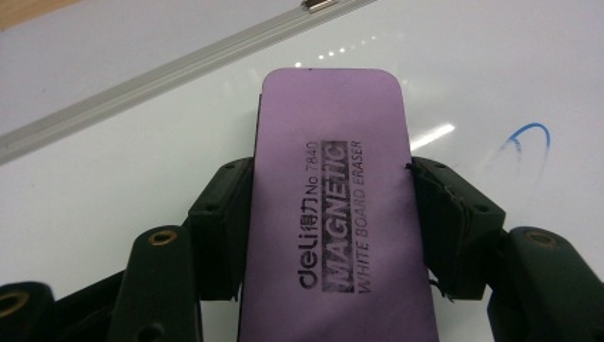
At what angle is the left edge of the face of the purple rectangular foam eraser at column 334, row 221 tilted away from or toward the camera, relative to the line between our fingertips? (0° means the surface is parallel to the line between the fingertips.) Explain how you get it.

Normal (right, down, forward): (0.02, -0.42, -0.91)
Line between the fingertips: (1.00, 0.00, 0.00)
Result: 1° toward.

